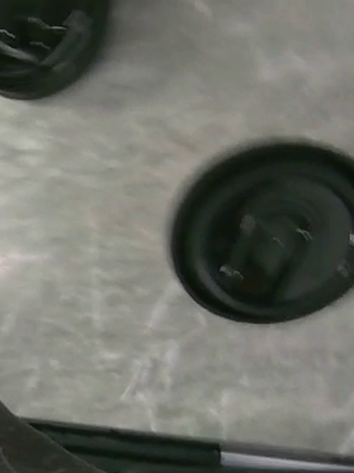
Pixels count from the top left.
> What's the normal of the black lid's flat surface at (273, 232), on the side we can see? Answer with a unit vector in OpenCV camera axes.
[0.09, 0.20, -0.98]
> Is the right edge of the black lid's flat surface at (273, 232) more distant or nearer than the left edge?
more distant
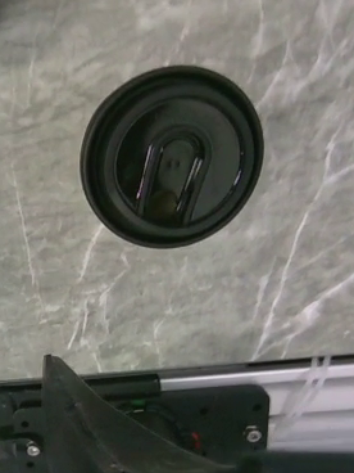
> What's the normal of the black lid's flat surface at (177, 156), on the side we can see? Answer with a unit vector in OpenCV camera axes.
[0.25, 0.22, -0.94]
